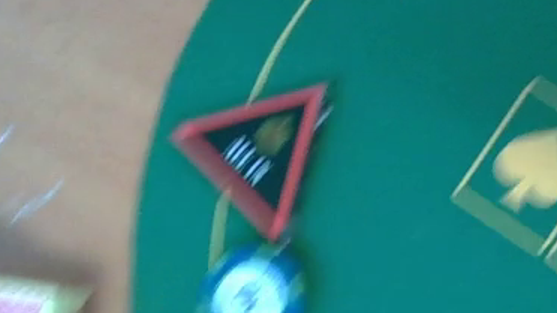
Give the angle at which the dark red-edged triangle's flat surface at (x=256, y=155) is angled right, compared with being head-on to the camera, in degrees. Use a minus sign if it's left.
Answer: -20
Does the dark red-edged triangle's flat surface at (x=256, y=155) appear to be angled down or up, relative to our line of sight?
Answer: up
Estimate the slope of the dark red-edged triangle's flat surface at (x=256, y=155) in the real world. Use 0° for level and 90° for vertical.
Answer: 1 degree
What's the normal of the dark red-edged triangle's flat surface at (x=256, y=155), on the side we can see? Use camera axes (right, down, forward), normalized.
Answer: x=-0.30, y=-0.19, z=-0.94
